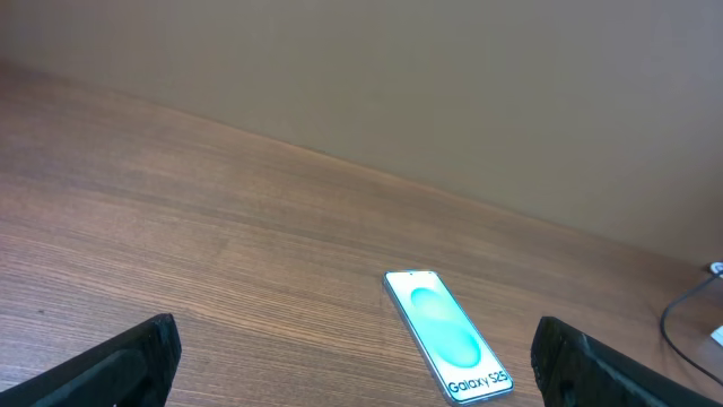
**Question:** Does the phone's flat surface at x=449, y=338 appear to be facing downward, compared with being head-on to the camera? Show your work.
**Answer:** Normal (right, down, forward): [0.27, -0.83, -0.49]
Result: no

